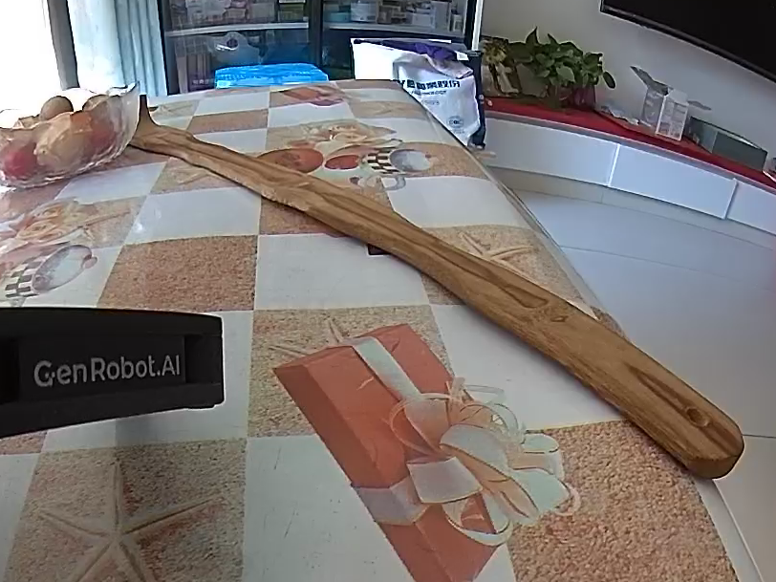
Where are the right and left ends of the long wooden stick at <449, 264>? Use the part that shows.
<736, 461> and <129, 130>
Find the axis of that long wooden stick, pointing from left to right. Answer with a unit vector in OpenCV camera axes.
[0.66, 0.41, -0.64]
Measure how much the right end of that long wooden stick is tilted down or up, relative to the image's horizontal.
29° down
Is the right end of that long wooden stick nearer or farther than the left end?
nearer
